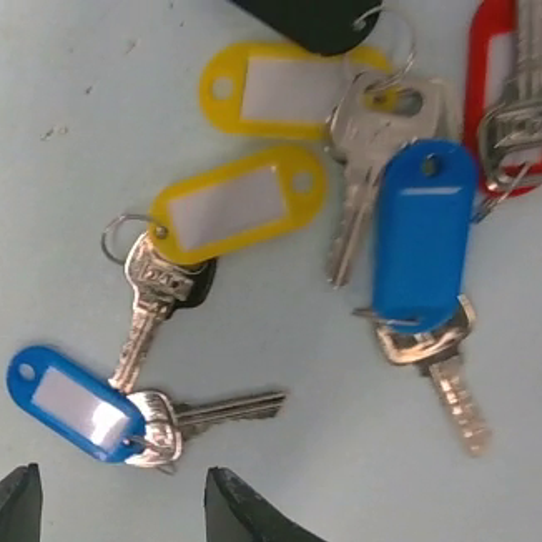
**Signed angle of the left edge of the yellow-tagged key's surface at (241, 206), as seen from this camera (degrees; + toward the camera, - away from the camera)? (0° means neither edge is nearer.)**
0

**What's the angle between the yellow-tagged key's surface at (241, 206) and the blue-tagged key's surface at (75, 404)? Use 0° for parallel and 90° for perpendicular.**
2 deg.

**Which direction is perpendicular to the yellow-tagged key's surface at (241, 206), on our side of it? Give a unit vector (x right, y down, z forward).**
x=0.04, y=0.08, z=-1.00

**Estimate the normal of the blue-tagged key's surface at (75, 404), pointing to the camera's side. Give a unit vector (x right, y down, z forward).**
x=0.01, y=0.06, z=-1.00

